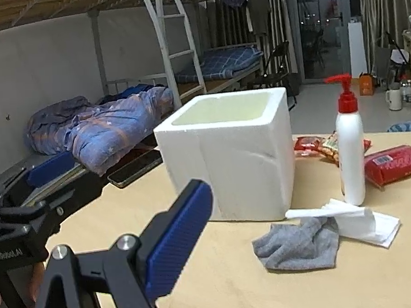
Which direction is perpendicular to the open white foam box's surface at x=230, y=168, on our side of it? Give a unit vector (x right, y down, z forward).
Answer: [-0.34, 0.47, -0.81]
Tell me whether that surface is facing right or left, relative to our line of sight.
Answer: left
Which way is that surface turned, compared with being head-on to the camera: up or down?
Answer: down
